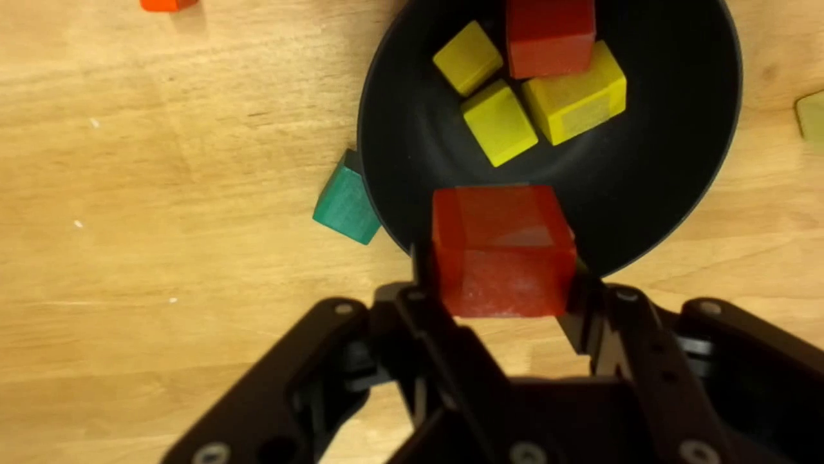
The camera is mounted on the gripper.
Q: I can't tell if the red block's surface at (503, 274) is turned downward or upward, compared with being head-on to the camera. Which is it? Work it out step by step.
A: Normal (right, down, forward): [0.03, 0.40, -0.92]
Result: down
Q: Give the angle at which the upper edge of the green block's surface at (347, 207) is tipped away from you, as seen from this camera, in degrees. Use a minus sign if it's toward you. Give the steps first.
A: Normal (right, down, forward): [0.06, 0.49, -0.87]
Result: -27
